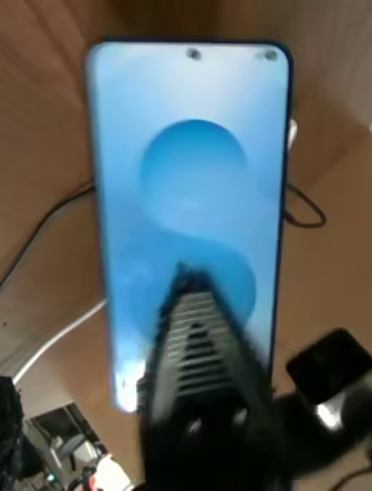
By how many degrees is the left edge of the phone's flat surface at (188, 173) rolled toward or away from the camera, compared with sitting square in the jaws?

11° toward.

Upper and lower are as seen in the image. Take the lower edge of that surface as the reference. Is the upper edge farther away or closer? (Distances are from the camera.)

Closer.

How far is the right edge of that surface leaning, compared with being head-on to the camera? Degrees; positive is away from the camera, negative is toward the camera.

8

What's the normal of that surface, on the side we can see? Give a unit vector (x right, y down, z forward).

[0.13, 0.38, -0.92]

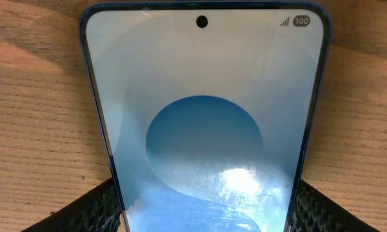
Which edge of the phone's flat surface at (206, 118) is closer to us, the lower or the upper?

Upper.

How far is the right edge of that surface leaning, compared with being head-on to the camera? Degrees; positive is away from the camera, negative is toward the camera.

-1

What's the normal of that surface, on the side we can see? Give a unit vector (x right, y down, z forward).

[-0.07, 0.37, -0.93]

